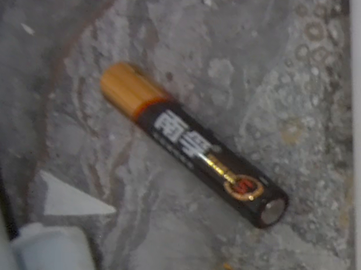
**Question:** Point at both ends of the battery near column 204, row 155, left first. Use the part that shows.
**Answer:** column 106, row 70 and column 279, row 220

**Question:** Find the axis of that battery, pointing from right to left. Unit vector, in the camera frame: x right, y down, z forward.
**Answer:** (-0.58, -0.53, 0.62)

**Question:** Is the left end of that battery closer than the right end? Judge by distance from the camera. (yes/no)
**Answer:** no

